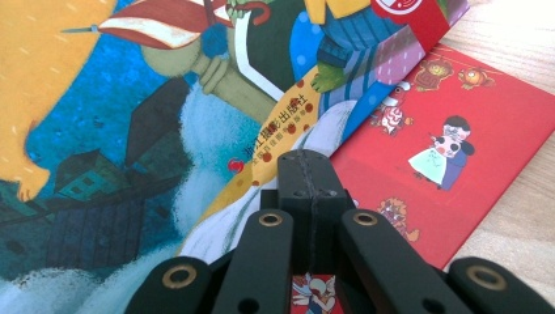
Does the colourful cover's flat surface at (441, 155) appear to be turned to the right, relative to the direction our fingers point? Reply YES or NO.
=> NO
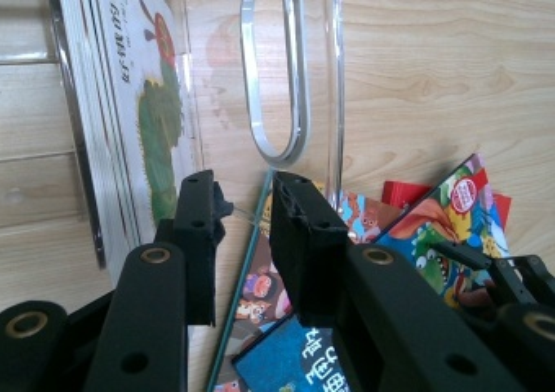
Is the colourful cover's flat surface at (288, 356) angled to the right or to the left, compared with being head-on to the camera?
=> to the right
